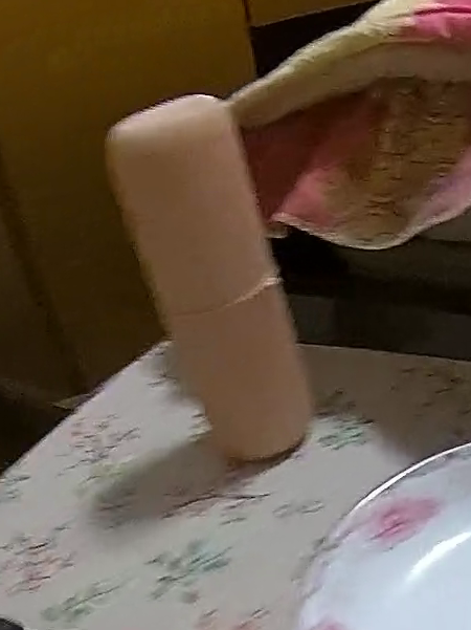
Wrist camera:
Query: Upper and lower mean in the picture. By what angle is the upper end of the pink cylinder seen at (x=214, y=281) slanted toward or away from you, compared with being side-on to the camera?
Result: Toward by 22°.
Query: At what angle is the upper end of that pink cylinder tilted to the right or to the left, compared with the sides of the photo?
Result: Left by 16°.
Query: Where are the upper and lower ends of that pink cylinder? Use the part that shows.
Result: (x=165, y=103) and (x=270, y=460)
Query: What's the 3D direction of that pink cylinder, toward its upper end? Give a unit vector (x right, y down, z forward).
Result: (-0.27, -0.87, -0.40)
